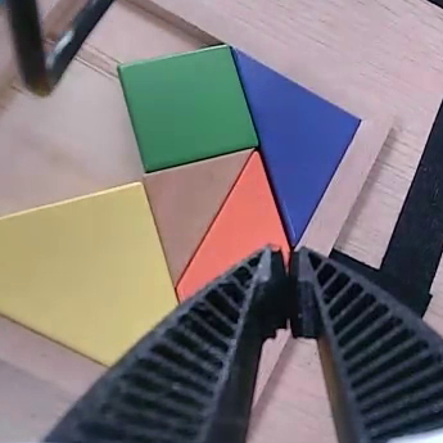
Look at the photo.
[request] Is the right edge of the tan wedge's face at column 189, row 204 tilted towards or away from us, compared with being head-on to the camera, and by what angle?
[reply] away from us by 1 degree
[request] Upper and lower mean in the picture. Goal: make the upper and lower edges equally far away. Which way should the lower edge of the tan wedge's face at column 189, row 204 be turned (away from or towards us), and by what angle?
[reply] turn it away from us by 13 degrees
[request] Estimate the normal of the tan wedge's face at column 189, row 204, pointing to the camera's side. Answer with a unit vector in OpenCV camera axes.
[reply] (0.06, -0.20, -0.98)
